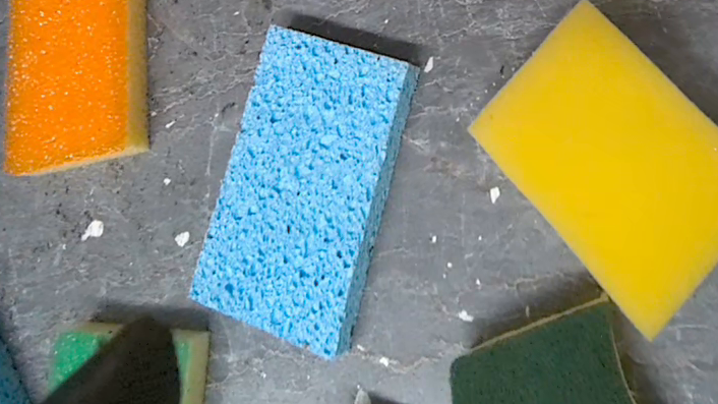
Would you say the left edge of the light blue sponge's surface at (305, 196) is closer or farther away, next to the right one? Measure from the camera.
Farther away
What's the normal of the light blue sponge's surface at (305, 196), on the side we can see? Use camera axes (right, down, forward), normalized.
(-0.41, 0.04, -0.91)
